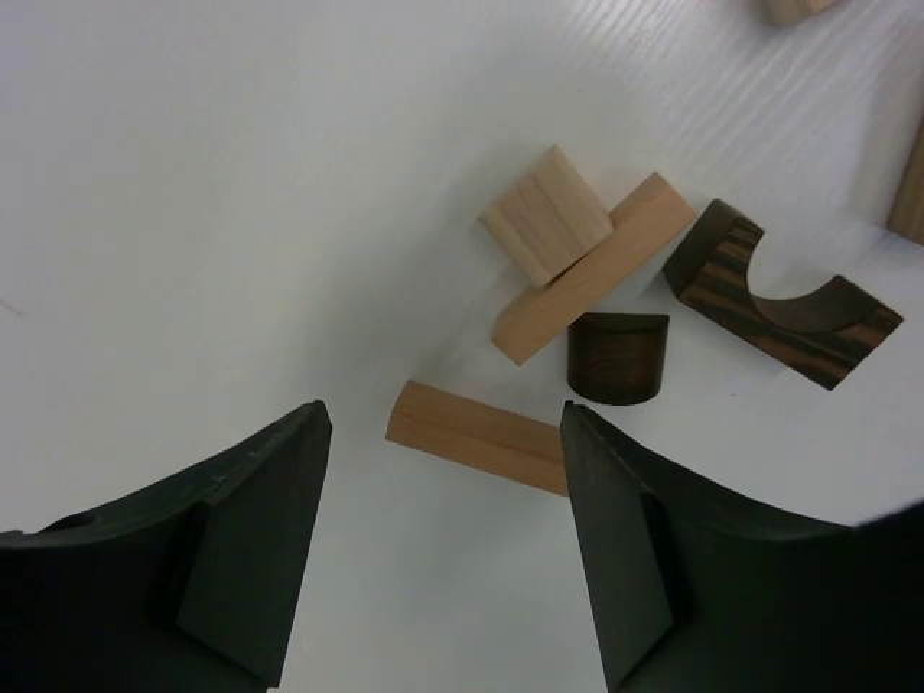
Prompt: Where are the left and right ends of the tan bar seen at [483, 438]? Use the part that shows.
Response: [394, 406] and [574, 471]

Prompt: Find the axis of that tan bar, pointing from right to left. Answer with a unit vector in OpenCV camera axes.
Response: x=-0.94, y=-0.33, z=0.07

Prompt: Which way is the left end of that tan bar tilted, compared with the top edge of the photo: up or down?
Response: up

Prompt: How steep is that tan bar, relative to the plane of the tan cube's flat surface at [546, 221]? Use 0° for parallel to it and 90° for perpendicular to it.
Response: 2 deg

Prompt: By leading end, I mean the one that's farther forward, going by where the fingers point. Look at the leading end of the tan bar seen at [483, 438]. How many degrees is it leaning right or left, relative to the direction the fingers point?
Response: 72 deg left

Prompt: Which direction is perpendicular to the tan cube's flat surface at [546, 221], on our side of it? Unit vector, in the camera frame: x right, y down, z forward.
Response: x=-0.17, y=0.42, z=-0.89

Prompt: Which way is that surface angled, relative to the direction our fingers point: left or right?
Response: left

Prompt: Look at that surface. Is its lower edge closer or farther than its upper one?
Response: farther

